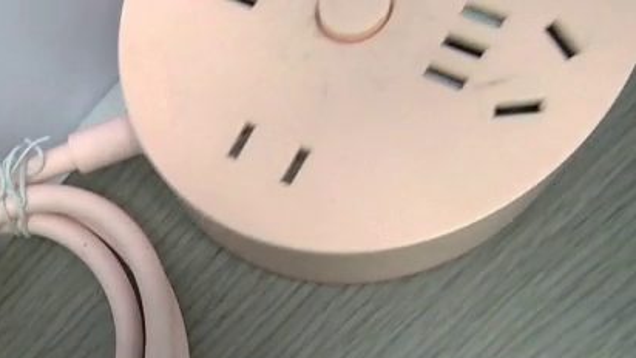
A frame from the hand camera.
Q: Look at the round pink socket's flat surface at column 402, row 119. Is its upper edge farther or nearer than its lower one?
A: farther
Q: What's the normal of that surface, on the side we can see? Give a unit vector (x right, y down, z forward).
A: (-0.04, -0.40, -0.92)
